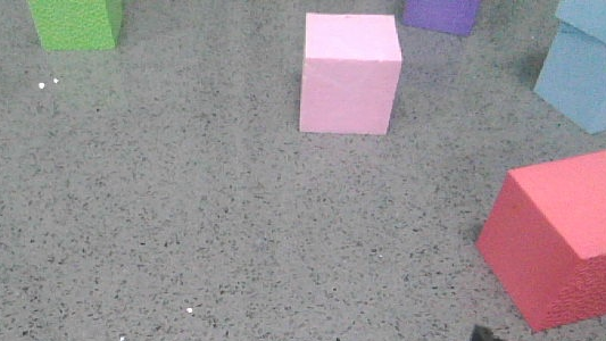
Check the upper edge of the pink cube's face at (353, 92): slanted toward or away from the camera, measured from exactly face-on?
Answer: toward
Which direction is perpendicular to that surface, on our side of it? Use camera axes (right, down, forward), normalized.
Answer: [-0.03, 0.66, -0.75]
